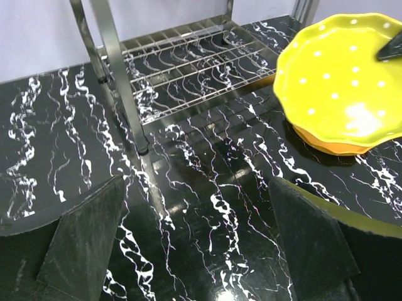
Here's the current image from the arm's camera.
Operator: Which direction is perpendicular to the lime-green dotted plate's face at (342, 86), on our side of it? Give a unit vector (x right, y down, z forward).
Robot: x=-0.30, y=-0.24, z=-0.93
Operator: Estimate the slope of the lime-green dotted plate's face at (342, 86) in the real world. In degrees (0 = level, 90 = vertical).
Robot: 28 deg
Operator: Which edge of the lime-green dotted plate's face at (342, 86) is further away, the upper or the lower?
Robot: the upper edge
